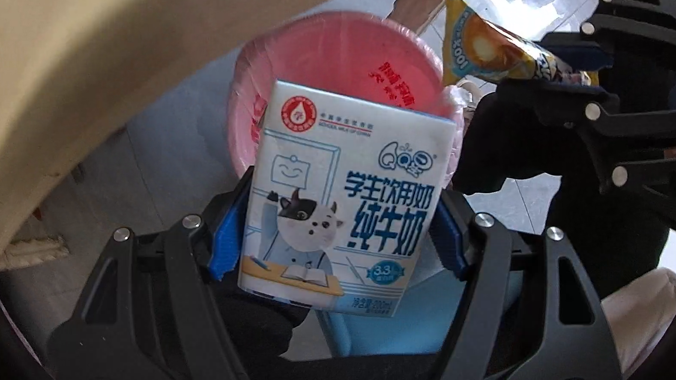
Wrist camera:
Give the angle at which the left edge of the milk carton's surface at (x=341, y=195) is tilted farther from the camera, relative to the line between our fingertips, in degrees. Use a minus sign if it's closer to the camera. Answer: -2
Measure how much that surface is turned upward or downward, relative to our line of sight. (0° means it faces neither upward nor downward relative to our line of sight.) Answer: 18 deg down
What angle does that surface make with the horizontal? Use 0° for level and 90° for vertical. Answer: 11 deg
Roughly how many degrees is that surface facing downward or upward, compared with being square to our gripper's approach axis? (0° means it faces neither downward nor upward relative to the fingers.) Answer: 18 deg up
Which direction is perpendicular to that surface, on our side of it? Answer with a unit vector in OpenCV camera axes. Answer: (0.04, 0.28, -0.96)
